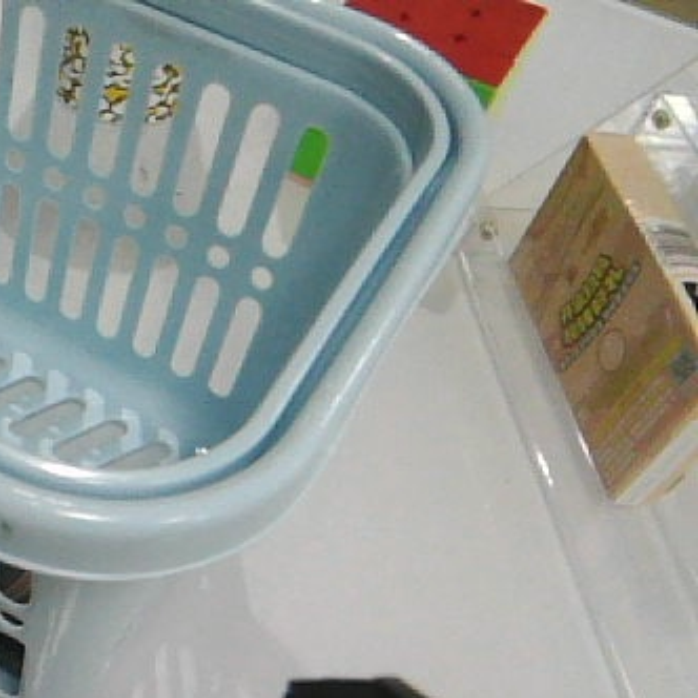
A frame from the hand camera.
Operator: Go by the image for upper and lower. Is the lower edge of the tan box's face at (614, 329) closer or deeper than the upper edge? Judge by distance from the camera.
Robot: Closer
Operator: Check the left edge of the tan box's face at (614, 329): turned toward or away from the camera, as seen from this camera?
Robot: Away
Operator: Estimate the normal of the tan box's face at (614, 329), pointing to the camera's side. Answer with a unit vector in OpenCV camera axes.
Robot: (-0.92, -0.07, -0.38)
